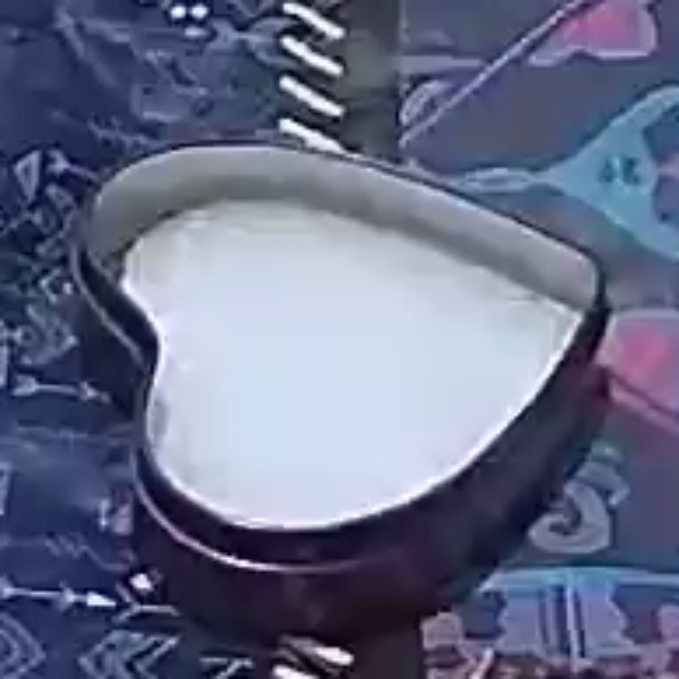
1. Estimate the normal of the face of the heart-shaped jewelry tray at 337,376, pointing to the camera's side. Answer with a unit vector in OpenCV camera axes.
x=0.05, y=-0.64, z=-0.77
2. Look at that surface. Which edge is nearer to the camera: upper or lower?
The lower edge
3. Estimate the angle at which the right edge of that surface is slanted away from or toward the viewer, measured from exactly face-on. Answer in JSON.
{"direction": "away", "degrees": 4}
